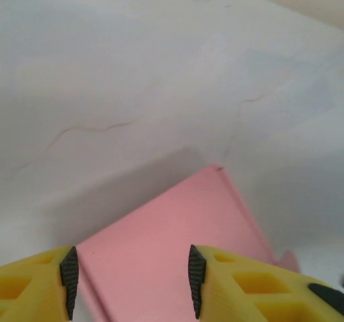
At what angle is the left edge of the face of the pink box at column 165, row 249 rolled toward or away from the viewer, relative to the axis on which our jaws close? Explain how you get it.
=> Normal (right, down, forward): x=0.54, y=-0.32, z=-0.78
Line between the fingertips: x=0.99, y=-0.02, z=0.14
Result: 25 deg toward.
